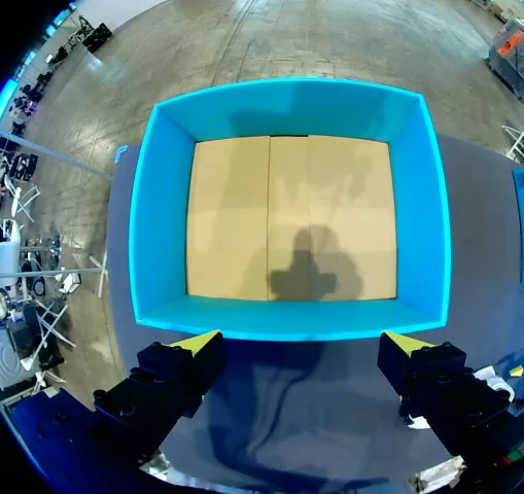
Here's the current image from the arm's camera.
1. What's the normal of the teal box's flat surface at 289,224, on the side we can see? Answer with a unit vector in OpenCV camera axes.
[-0.18, -0.02, -0.98]
